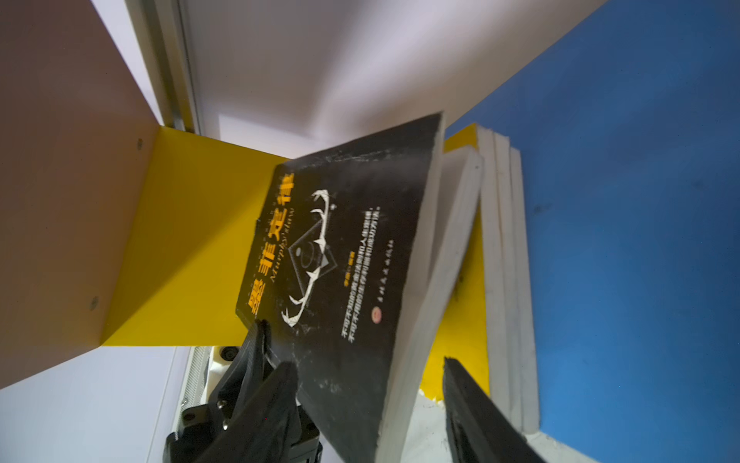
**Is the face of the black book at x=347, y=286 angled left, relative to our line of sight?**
Yes

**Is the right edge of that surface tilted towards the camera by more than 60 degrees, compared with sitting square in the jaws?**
No

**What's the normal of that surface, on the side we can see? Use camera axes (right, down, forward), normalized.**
x=-0.73, y=-0.21, z=-0.65

